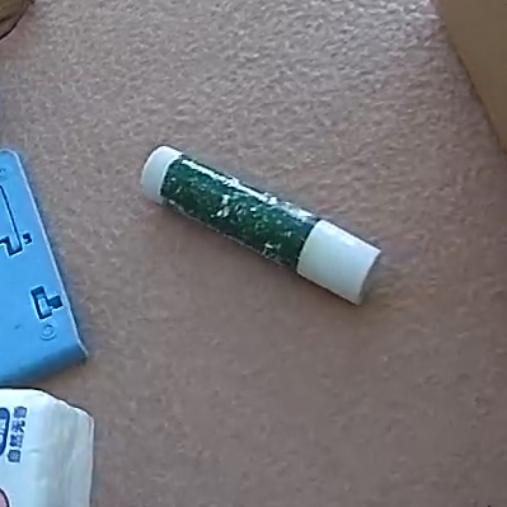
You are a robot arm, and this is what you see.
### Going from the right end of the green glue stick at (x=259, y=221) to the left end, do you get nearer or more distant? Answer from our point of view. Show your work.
Ends: left (x=145, y=163); right (x=370, y=282)
Axis, right to left (right, down, forward): (-0.85, -0.45, 0.28)
Result: More distant.

